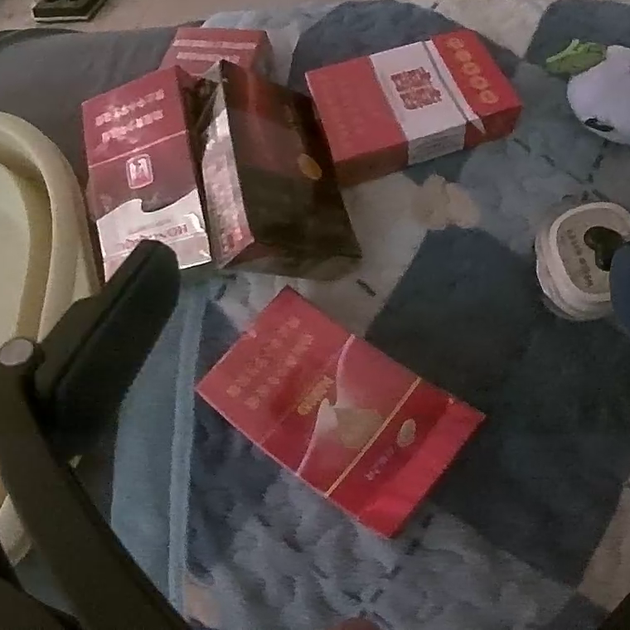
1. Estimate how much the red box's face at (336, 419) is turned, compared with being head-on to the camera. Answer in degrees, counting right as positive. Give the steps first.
Normal (right, down, forward): x=-0.18, y=-0.27, z=-0.95
Result: -8
